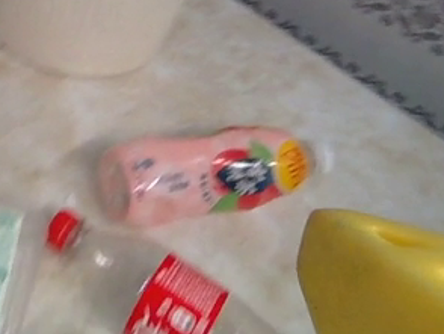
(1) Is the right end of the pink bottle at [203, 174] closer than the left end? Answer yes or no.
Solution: no
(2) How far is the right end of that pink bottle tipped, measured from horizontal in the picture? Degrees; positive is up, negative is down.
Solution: 11
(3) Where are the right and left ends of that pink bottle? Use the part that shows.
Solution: [313, 152] and [100, 194]
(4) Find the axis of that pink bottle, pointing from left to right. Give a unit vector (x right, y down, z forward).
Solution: (0.82, -0.19, 0.54)
